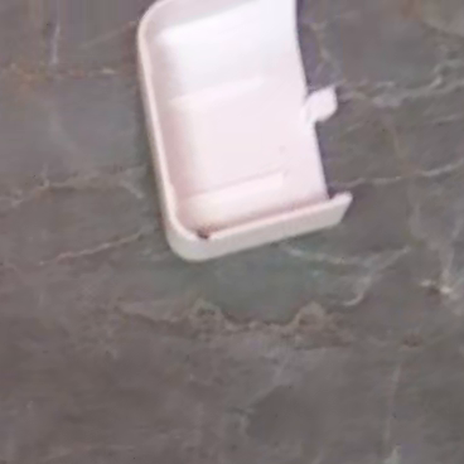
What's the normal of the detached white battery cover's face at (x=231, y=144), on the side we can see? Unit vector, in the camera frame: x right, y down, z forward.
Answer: x=0.21, y=-0.51, z=-0.84
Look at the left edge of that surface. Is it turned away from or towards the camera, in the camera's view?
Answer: Towards.
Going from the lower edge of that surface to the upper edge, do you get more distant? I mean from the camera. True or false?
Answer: True.
